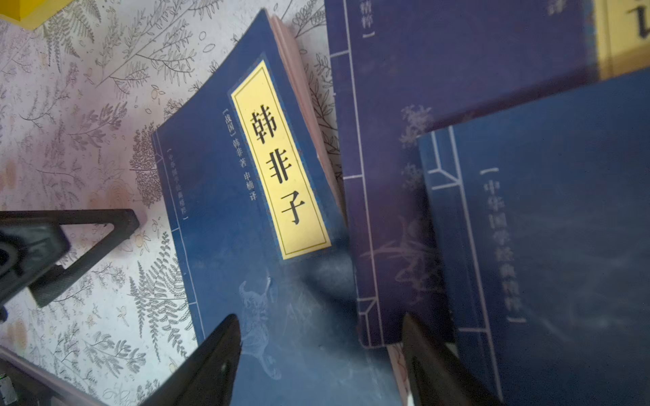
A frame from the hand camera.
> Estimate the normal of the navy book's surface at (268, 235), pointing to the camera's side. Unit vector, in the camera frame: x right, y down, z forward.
x=-0.42, y=0.08, z=-0.90
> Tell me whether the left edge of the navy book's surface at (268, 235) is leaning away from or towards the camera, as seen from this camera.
away from the camera
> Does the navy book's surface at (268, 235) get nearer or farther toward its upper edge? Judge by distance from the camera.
nearer
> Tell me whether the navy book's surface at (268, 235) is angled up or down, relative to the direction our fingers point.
up
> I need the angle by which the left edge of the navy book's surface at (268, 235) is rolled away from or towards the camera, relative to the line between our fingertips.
27 degrees away from the camera
